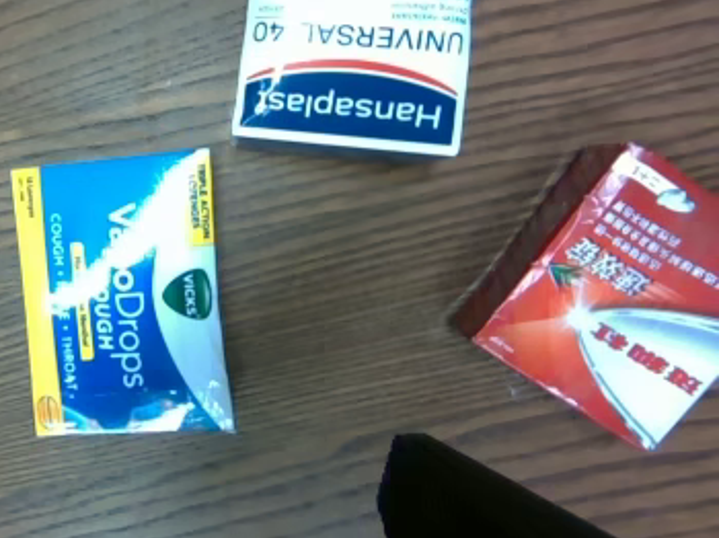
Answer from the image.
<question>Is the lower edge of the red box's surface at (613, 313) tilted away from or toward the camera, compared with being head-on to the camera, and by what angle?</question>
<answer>Away by 11°</answer>
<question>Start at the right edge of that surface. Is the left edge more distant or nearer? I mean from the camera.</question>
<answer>Nearer</answer>
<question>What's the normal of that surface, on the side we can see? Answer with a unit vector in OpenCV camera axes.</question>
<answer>(0.16, 0.13, -0.98)</answer>
